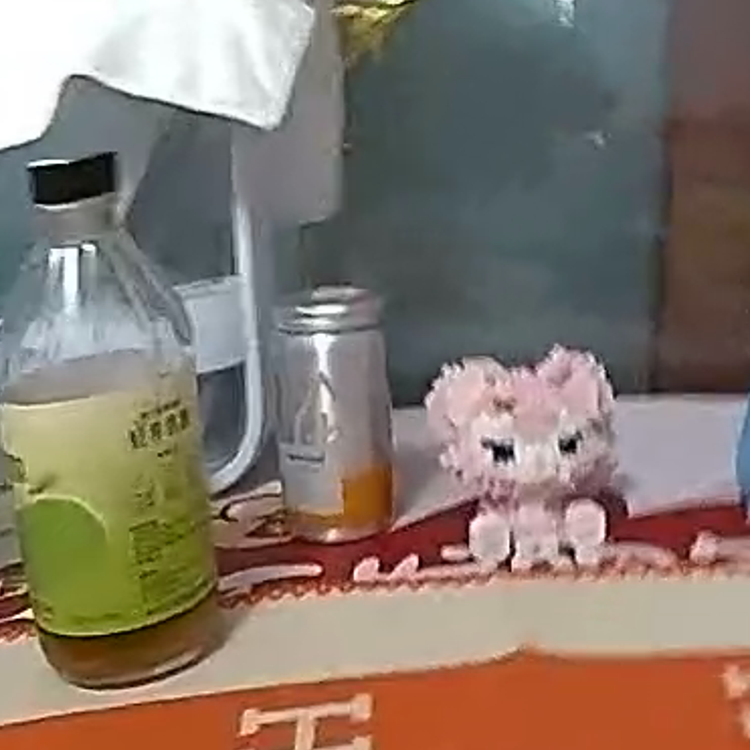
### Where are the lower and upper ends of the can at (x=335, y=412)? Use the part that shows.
(x=345, y=538) and (x=326, y=287)

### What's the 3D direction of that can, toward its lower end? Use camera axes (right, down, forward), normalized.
[0.07, 0.98, 0.20]

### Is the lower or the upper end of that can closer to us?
Upper

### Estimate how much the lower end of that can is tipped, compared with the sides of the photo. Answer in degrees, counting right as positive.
4

